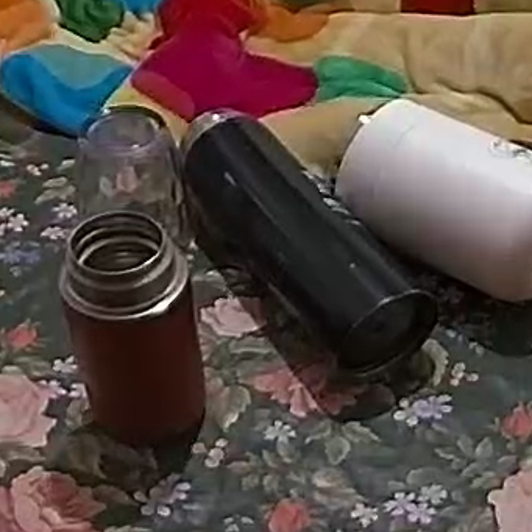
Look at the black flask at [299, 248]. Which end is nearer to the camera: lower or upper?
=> Lower.
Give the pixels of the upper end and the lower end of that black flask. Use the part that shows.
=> [191, 132] and [409, 359]
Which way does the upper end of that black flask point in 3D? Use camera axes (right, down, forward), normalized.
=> (-0.49, -0.58, 0.66)
